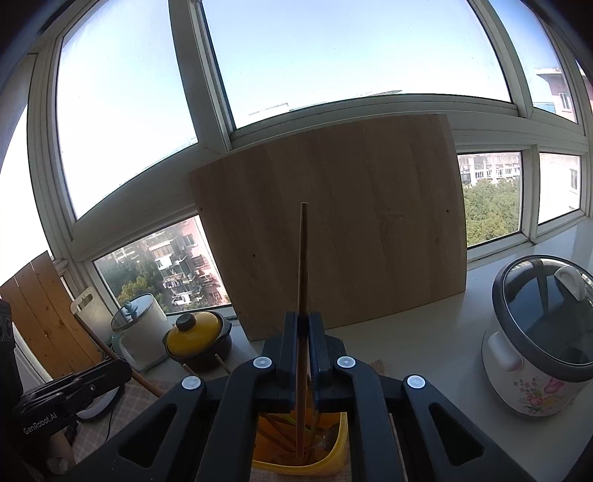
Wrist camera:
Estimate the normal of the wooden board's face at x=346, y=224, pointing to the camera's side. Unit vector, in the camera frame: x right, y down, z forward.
[-0.07, 0.25, -0.96]

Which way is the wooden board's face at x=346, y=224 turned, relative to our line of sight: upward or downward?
down

